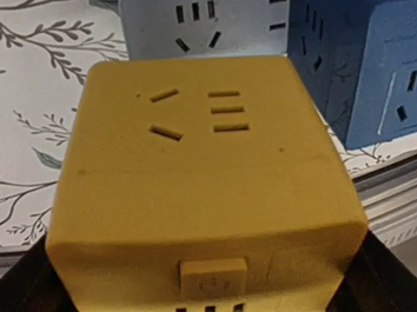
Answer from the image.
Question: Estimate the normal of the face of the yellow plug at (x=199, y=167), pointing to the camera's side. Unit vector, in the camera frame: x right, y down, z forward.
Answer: x=0.00, y=-0.69, z=-0.73

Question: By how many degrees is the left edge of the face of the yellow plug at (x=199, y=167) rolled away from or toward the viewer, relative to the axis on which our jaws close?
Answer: 0°.

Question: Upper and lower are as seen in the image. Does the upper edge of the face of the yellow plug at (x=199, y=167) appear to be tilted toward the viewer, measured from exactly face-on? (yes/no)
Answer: No.

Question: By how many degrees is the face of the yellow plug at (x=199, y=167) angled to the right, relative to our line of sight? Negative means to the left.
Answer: -1

